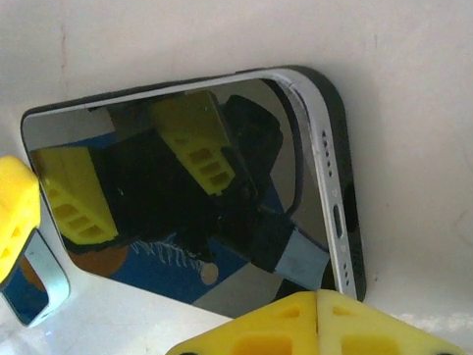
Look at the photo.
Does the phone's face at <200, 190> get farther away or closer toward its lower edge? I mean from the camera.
farther away
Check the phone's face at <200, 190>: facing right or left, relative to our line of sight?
left
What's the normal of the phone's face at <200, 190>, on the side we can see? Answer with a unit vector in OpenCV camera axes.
[-0.65, 0.30, -0.69]
